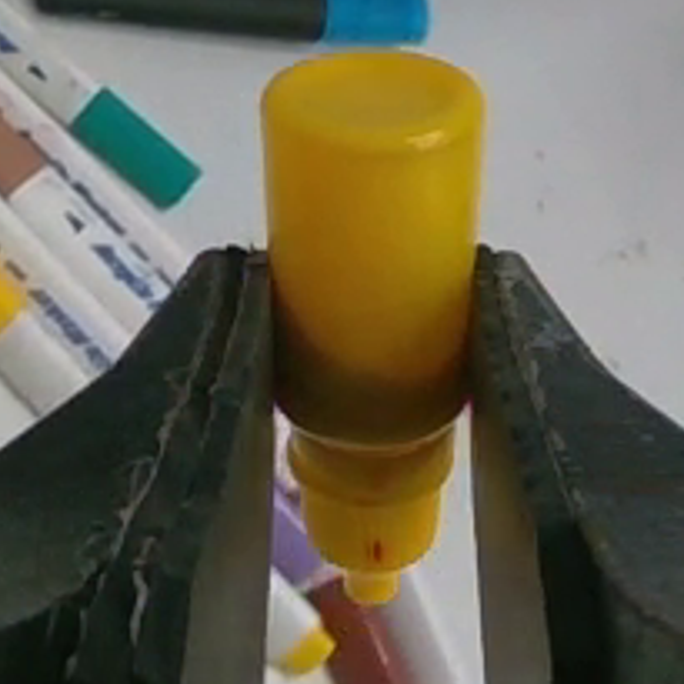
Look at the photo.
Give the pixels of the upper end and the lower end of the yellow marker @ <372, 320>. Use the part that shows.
<372, 51> and <373, 602>
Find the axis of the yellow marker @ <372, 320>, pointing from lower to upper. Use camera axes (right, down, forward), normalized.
(-0.01, -0.78, -0.63)
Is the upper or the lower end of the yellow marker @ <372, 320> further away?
the lower end
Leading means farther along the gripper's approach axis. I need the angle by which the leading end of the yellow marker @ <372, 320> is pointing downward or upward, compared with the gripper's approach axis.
70° upward
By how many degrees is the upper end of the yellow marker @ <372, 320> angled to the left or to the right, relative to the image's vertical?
0°
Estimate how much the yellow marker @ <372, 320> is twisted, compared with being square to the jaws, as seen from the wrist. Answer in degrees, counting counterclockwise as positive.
0
